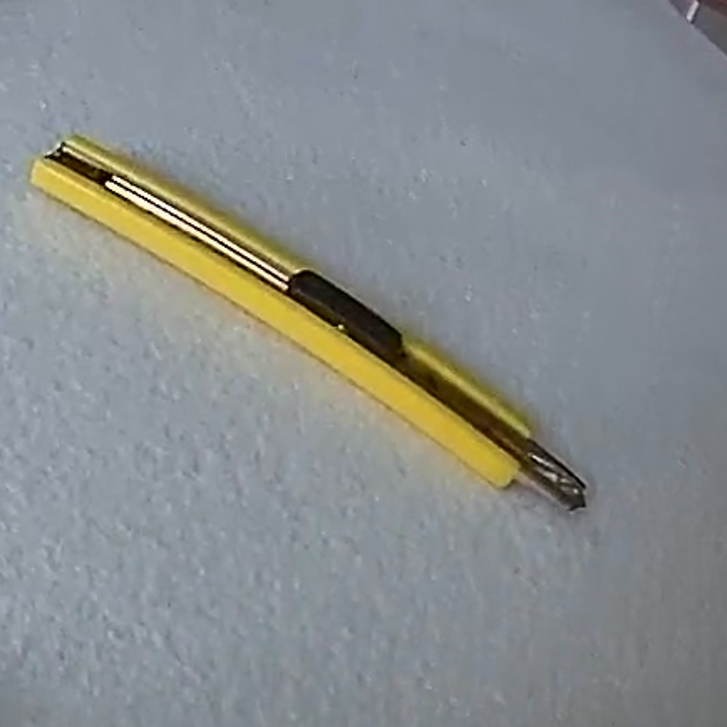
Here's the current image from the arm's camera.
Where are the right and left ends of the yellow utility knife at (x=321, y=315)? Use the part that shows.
(x=581, y=509) and (x=40, y=150)
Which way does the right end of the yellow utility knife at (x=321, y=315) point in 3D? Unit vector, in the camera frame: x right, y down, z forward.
(0.84, 0.54, 0.00)
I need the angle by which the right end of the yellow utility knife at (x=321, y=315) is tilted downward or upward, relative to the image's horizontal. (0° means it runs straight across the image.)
down by 34 deg
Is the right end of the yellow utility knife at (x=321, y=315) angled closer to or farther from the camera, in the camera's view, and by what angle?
closer by 3 deg
